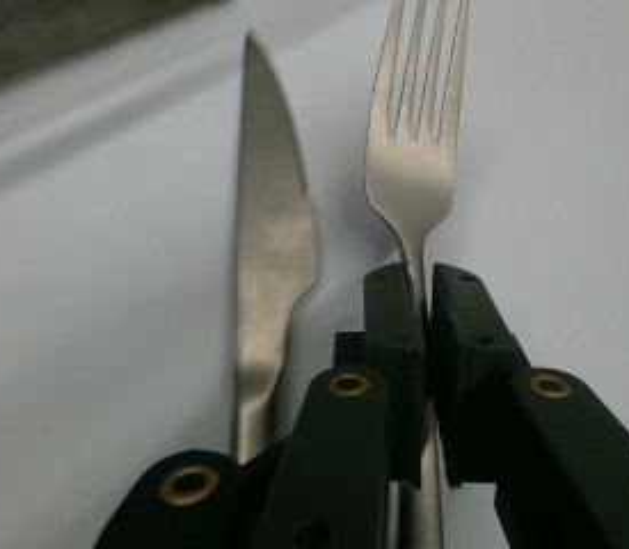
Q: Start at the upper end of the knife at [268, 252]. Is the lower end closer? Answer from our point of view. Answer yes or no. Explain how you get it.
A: Ends: lower [263, 459]; upper [273, 38]
Axis, upper to lower (right, down, forward): x=0.02, y=0.88, z=-0.48
Result: Yes
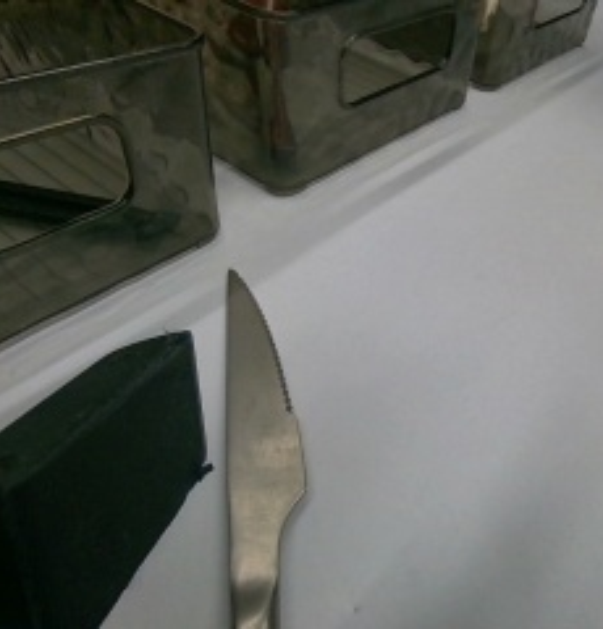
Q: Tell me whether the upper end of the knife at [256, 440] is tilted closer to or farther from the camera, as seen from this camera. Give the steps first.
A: Ends: upper [246, 270]; lower [269, 628]
Axis, lower to upper (right, down, forward): x=-0.10, y=-0.70, z=0.71
Result: Farther from the camera
